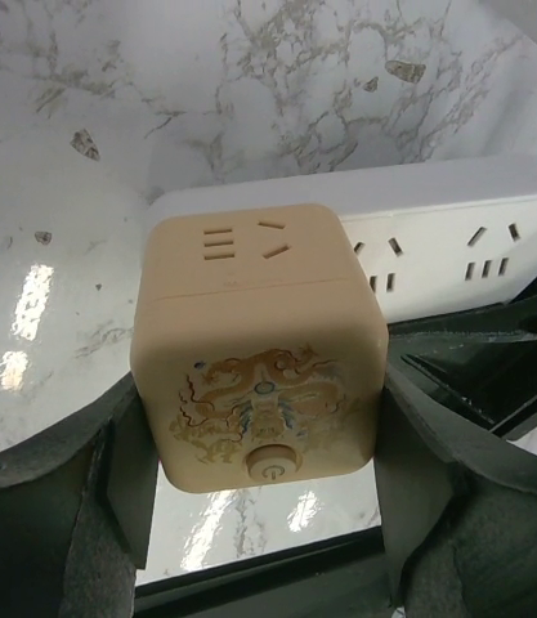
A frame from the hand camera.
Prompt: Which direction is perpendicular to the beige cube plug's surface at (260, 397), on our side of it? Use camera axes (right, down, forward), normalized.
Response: x=0.12, y=0.56, z=-0.82

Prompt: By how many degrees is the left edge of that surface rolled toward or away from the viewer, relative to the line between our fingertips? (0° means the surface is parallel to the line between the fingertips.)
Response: Toward the viewer by 8°.

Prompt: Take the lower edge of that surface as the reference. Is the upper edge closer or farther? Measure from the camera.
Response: Closer.

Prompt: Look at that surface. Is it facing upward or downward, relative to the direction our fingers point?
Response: Upward.

